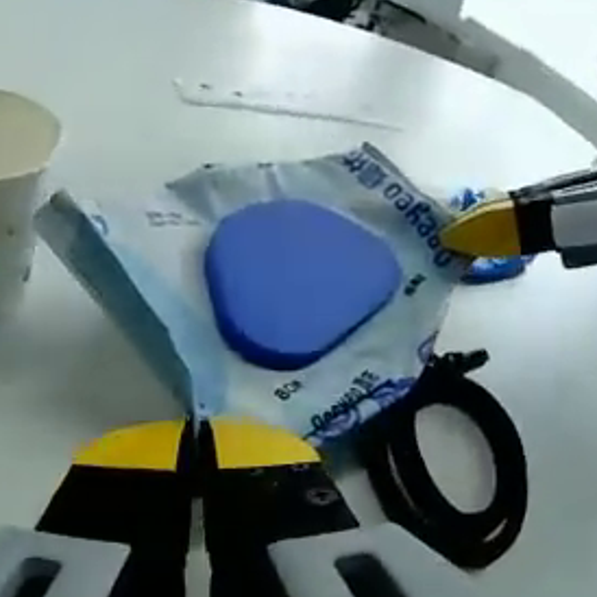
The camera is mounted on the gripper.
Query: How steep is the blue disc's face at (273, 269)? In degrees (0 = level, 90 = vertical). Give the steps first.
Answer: Normal (right, down, forward): x=0.47, y=-0.60, z=-0.65
Up: x=0.39, y=-0.65, z=-0.65
Result: 6 degrees
